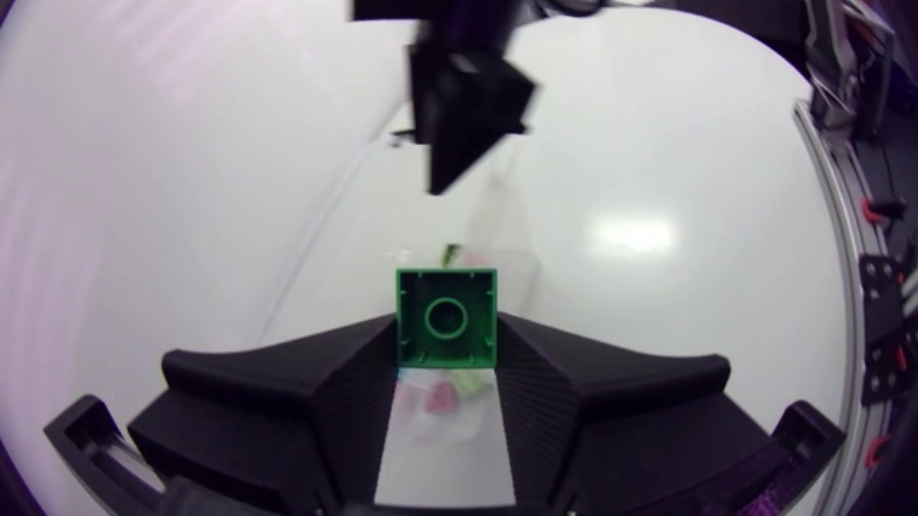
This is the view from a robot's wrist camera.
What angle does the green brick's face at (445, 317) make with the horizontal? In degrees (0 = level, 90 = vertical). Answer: 41°
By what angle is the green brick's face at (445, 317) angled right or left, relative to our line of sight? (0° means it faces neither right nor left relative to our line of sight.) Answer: 3° left
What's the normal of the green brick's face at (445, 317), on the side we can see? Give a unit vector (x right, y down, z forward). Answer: [0.00, 0.01, -1.00]
